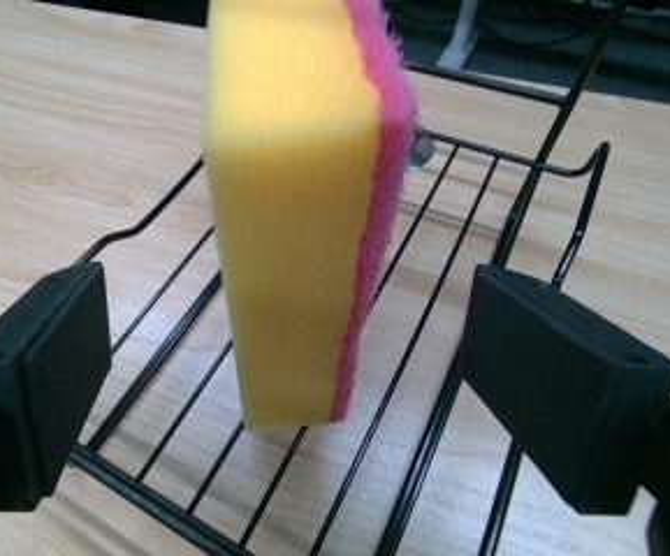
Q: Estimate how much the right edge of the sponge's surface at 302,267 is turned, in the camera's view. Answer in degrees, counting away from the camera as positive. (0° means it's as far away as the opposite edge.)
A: 8
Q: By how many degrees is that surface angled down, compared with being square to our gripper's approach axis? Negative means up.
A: 34
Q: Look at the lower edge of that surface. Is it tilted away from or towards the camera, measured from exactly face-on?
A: away from the camera
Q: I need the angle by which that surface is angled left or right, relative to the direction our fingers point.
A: 1° right
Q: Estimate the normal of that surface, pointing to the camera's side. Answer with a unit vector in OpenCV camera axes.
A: (0.13, 0.78, -0.61)
